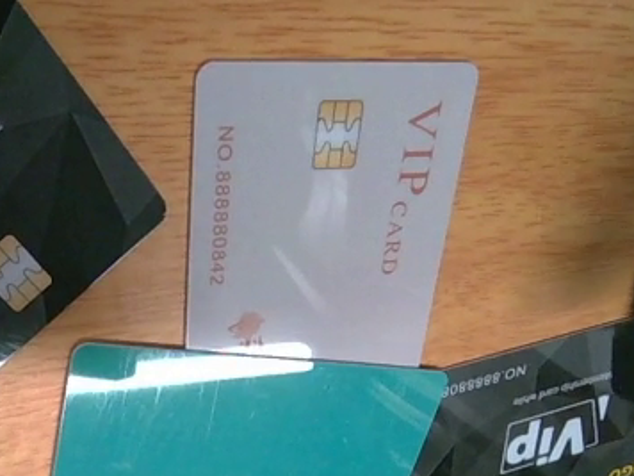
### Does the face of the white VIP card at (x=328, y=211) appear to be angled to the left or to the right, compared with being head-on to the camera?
To the right

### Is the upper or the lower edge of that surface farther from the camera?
The lower edge

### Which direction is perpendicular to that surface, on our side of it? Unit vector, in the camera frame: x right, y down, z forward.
[0.50, 0.24, -0.83]

